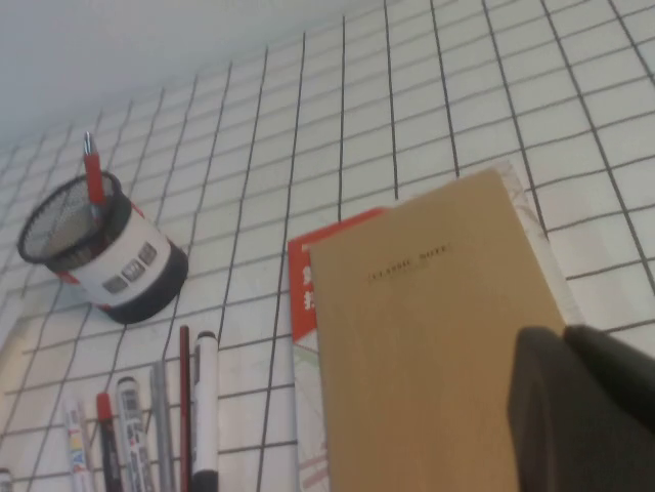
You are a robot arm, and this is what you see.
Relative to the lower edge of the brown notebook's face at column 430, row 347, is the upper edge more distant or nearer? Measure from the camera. More distant.
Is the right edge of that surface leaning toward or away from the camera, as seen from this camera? Toward the camera.
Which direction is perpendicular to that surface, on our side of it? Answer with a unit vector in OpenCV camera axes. [-0.44, -0.59, -0.68]
